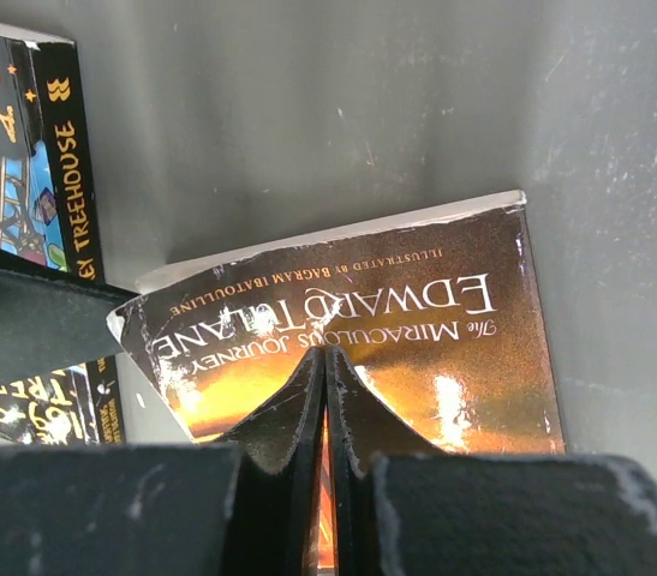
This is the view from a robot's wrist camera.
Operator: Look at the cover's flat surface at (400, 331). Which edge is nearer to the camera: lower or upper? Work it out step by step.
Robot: Normal (right, down, forward): [-0.29, 0.41, -0.86]
Result: upper
